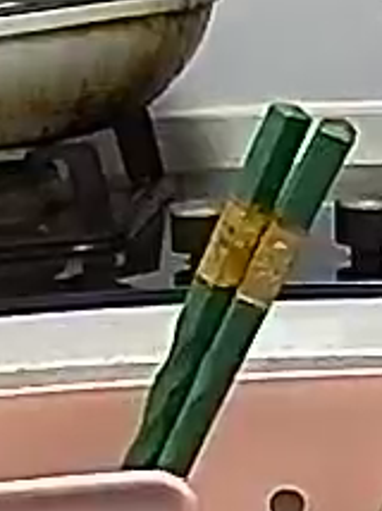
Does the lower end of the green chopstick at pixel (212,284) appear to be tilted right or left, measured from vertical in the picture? left
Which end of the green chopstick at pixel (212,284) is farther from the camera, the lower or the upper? the lower end
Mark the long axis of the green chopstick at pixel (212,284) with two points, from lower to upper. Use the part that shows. (135,468) and (293,104)
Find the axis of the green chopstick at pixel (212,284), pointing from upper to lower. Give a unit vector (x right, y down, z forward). [-0.35, 0.89, 0.29]
